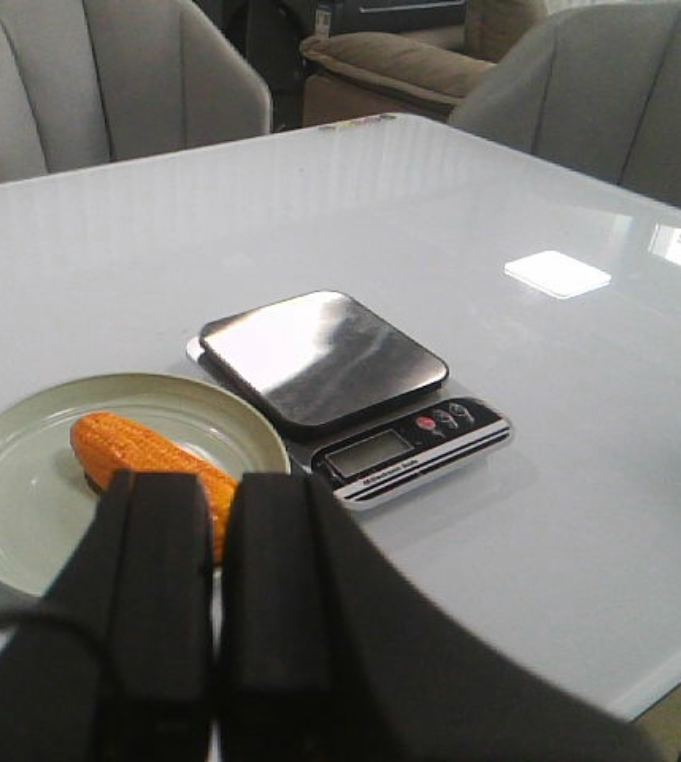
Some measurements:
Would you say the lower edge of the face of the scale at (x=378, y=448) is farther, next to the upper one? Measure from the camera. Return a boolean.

false

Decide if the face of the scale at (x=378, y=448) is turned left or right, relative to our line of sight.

right

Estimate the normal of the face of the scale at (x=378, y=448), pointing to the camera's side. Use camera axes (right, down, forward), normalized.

[0.17, -0.76, -0.63]

